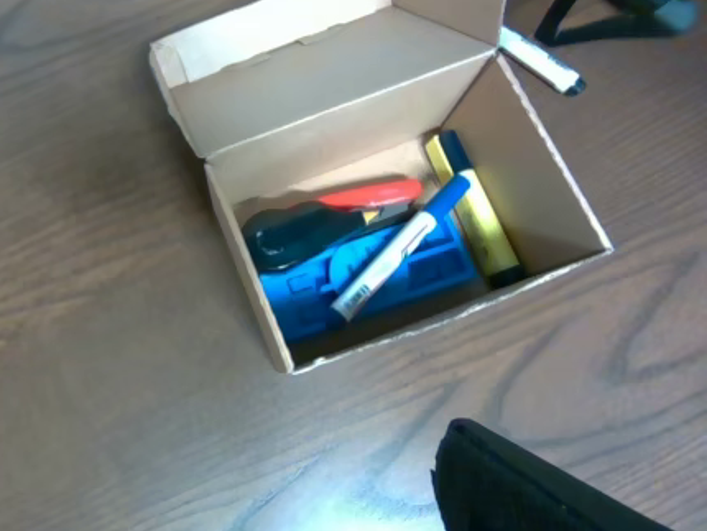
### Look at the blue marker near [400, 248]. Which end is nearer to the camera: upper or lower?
Lower

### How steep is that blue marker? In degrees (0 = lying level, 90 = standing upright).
2°

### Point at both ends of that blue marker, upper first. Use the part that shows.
[467, 176] and [338, 314]

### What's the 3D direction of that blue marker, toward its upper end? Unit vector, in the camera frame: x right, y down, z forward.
(0.65, -0.72, 0.25)

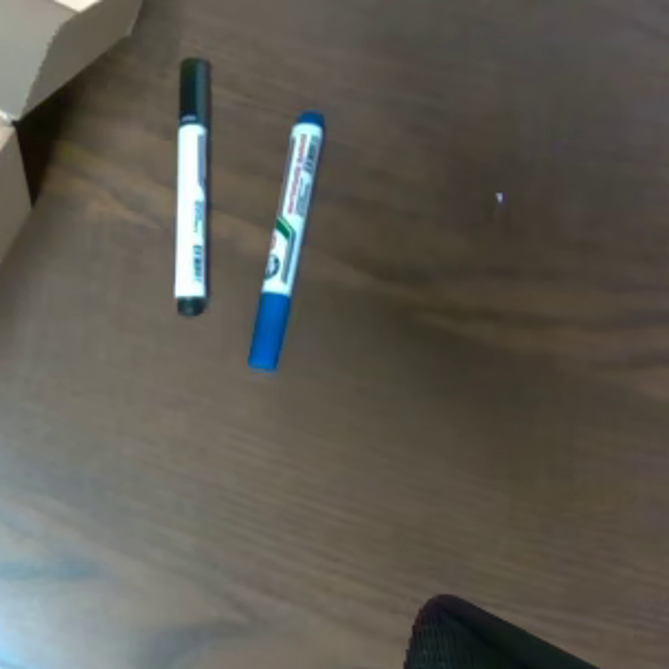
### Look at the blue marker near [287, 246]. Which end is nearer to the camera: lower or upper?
Lower

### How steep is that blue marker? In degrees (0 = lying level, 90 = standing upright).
0°

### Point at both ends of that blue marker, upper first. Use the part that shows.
[313, 112] and [262, 369]

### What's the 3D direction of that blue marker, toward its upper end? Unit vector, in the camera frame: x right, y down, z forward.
(0.16, -0.96, 0.23)

